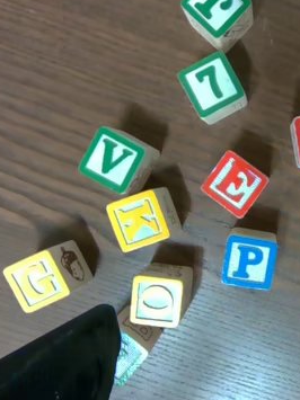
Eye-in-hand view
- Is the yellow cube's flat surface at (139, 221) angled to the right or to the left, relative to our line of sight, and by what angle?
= 19° left
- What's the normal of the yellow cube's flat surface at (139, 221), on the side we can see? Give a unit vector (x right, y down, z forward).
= x=-0.30, y=0.09, z=-0.95
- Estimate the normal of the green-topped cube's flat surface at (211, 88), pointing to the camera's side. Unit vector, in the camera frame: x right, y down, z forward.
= x=-0.30, y=0.09, z=-0.95
